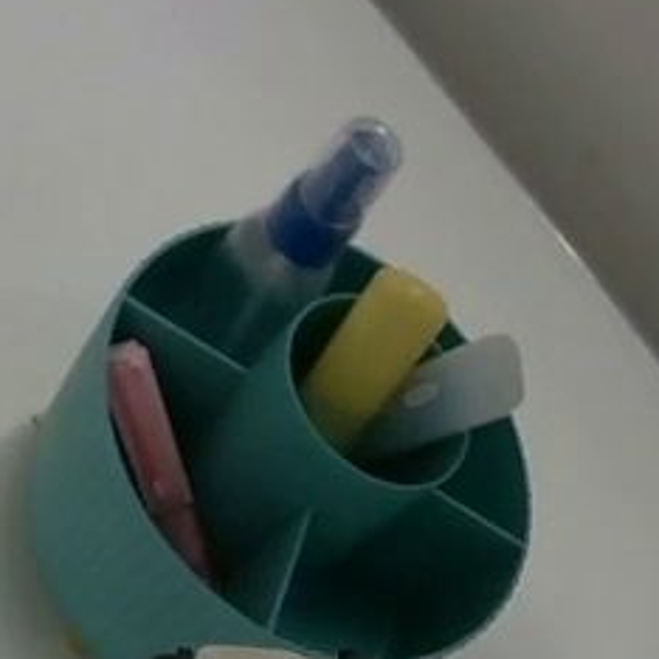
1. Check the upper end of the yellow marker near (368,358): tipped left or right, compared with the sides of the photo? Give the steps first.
Ends: upper (422,281); lower (315,434)
Result: right
